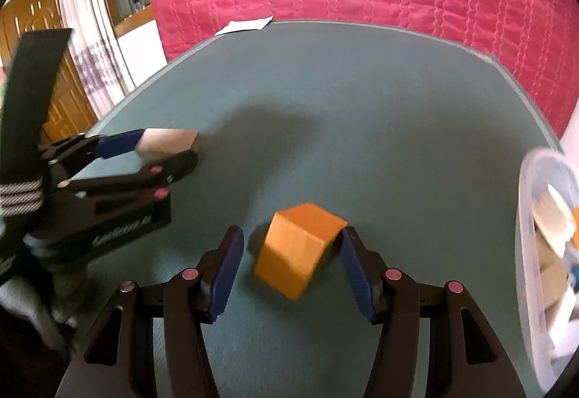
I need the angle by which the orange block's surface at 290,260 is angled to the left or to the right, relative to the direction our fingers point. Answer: Left by 30 degrees.
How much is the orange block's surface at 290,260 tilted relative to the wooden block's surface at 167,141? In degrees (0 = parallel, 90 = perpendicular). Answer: 42 degrees.
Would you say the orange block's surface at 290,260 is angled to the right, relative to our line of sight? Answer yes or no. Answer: No.
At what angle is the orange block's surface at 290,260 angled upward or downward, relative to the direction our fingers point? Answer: Up by 14 degrees.
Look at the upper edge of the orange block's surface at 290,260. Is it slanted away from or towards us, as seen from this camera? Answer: Towards.
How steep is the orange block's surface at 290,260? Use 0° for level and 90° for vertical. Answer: 45 degrees.
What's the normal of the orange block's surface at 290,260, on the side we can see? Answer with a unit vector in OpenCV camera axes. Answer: (-0.49, 0.12, -0.86)
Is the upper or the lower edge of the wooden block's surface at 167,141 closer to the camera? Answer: Lower.
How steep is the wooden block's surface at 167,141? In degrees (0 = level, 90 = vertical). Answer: 12 degrees.
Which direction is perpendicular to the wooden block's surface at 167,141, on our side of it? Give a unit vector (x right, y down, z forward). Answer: (0.01, -0.40, -0.92)
